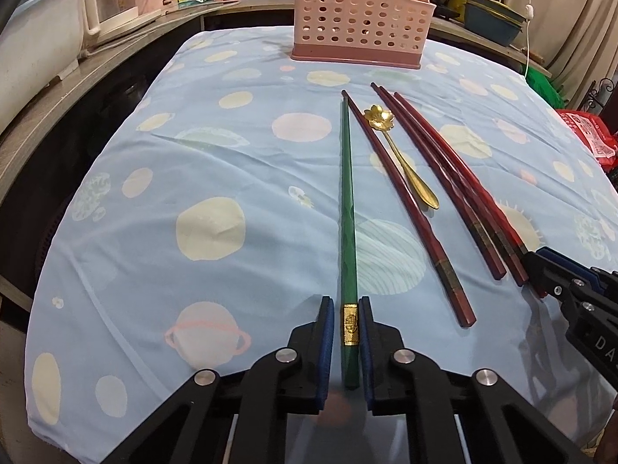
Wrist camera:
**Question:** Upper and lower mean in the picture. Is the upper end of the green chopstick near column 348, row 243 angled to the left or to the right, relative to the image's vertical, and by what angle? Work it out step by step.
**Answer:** Ends: upper column 344, row 97; lower column 351, row 389
Result: 1 deg to the left

